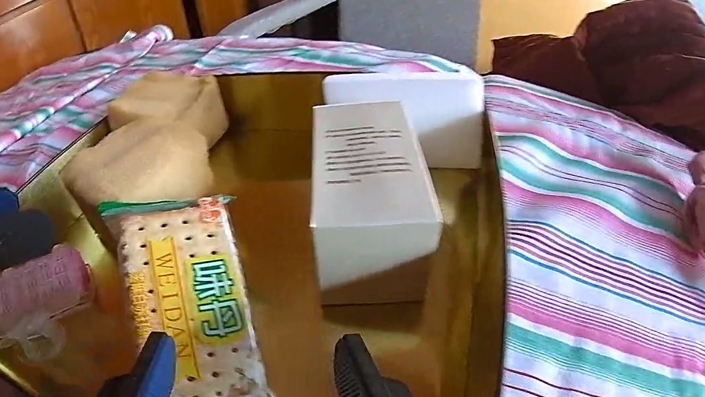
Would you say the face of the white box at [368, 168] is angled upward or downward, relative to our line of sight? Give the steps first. Normal (right, down, forward): (-0.04, -0.75, -0.66)
Result: up
